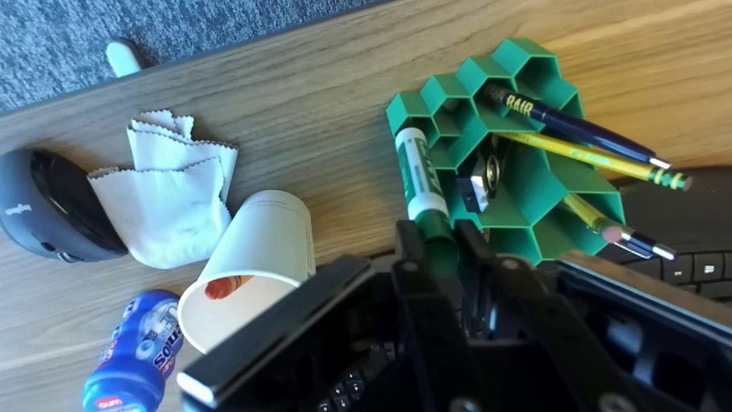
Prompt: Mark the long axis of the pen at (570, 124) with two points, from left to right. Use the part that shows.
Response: (484, 87) and (669, 166)

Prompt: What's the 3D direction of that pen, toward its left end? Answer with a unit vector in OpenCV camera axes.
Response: (-0.69, -0.51, 0.52)

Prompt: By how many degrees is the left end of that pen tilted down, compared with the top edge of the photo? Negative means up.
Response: -23

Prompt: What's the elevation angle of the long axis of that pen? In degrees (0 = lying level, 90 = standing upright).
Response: 47°

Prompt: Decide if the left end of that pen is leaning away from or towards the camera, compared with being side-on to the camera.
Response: away

